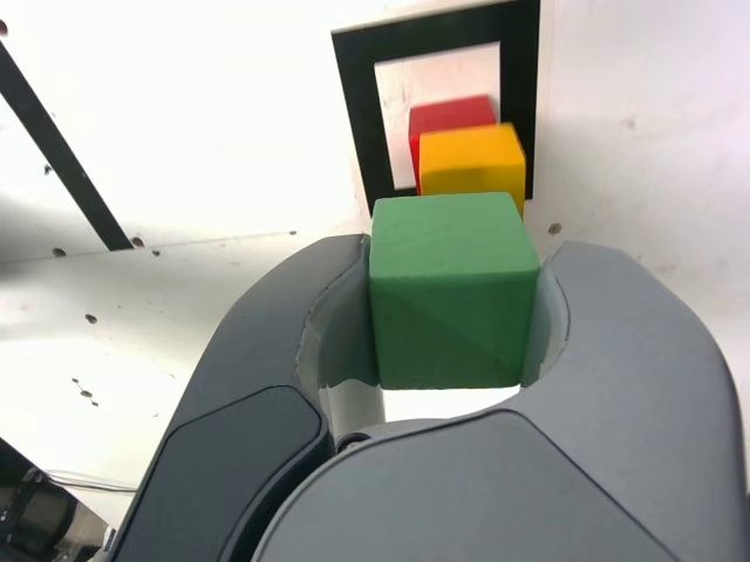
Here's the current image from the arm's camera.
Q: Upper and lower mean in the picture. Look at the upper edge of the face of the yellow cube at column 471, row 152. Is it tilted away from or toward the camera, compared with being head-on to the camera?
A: away from the camera
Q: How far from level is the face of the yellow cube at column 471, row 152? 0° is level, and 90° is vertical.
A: 89 deg
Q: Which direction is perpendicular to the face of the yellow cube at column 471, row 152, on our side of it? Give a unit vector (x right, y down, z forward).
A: (-0.13, -0.76, -0.64)
